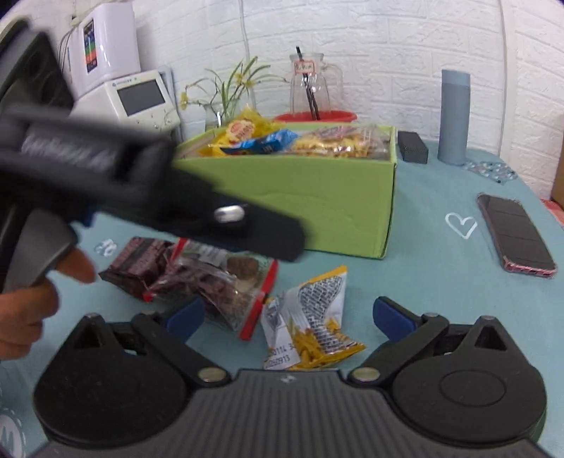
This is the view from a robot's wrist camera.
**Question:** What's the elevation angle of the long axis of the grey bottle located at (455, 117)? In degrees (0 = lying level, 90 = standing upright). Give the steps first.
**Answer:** Ends: upper (457, 70); lower (449, 164)
Axis, lower to upper (right, down, forward): (-0.09, -0.84, -0.53)
Up: (-0.12, -0.84, -0.54)
Result: 88°

